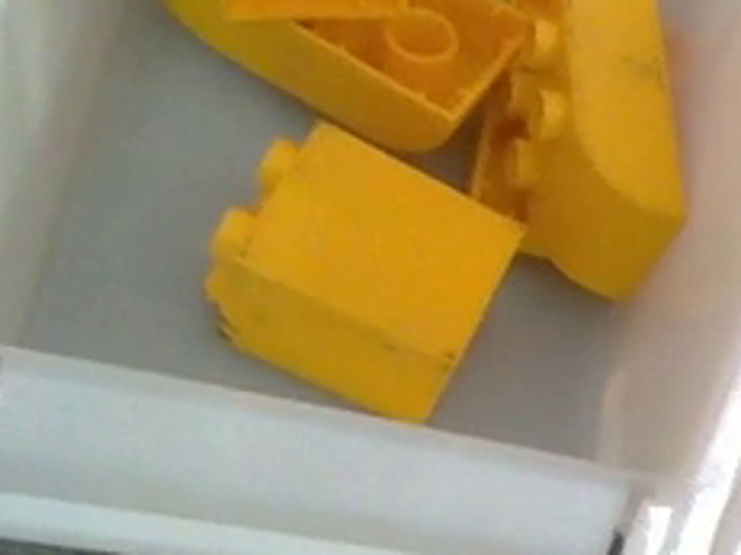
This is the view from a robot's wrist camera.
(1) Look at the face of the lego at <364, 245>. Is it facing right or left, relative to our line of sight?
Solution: right
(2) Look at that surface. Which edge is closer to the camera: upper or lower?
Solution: lower
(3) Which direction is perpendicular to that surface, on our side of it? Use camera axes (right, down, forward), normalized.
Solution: [0.13, -0.39, -0.91]
